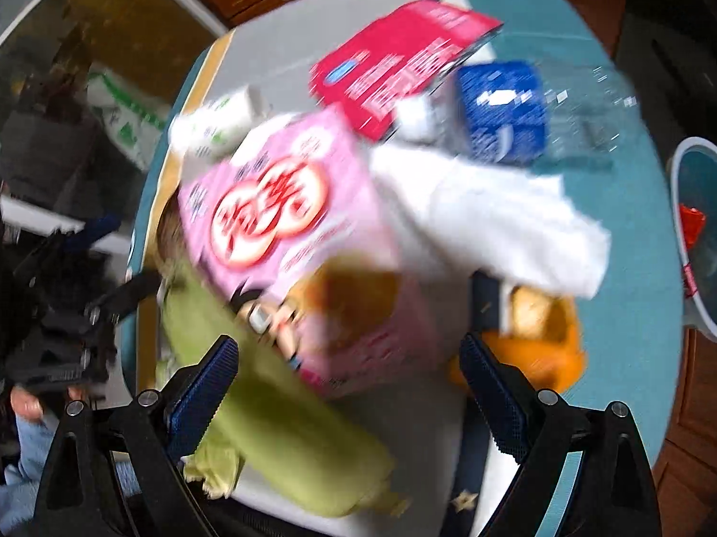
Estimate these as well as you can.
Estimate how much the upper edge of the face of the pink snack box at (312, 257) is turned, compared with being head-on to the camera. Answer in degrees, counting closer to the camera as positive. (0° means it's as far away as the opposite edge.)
-4

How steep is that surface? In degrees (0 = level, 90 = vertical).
12°

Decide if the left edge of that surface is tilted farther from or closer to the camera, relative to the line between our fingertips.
Farther from the camera

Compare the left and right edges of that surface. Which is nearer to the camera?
The right edge

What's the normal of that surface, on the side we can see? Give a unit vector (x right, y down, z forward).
x=-0.20, y=-0.04, z=-0.98

